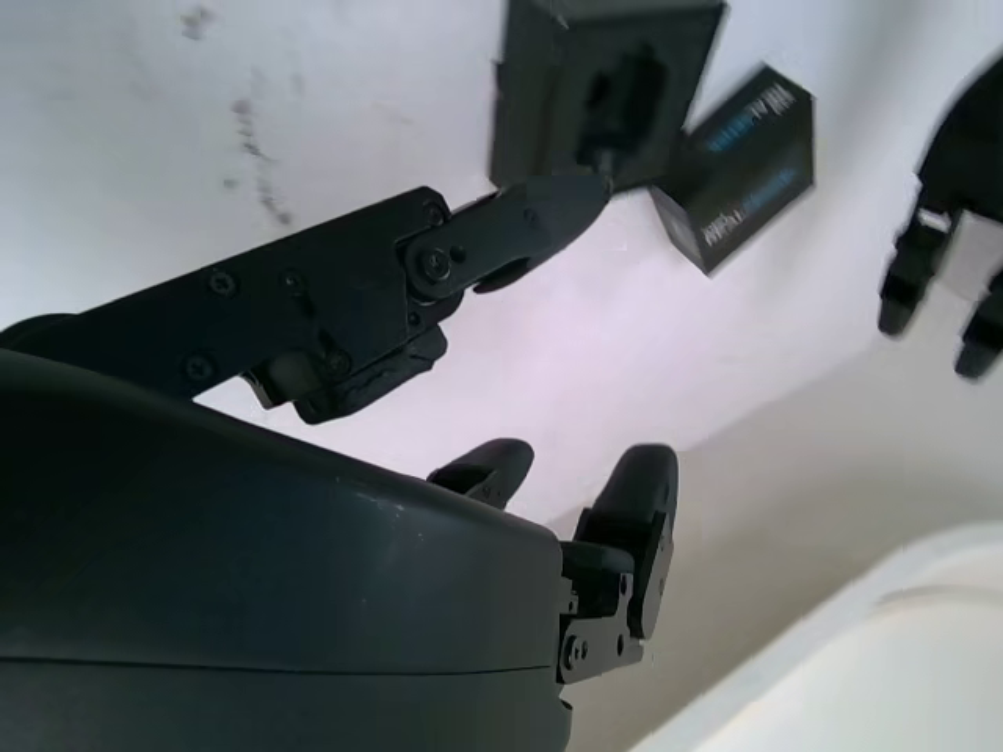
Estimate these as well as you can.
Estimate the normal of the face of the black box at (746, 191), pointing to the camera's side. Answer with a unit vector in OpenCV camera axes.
(0.48, 0.71, -0.52)
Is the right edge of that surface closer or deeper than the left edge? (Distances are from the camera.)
Deeper
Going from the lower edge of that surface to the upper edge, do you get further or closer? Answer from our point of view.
Closer
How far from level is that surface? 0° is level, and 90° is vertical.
2 deg
